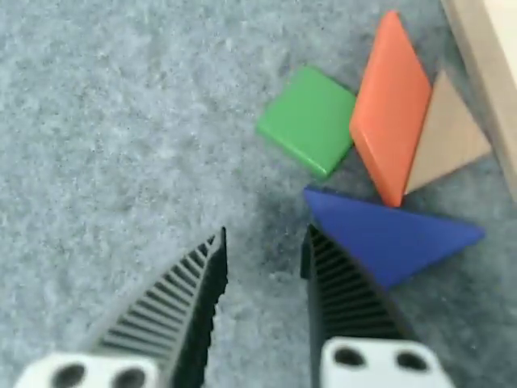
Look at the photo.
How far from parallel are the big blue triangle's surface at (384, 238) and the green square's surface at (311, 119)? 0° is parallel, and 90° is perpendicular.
6°

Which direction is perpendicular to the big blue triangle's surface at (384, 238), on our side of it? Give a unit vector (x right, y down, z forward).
x=-0.25, y=-0.13, z=-0.96

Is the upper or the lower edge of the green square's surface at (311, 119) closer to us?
lower

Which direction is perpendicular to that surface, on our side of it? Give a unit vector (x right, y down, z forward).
x=-0.15, y=-0.18, z=-0.97

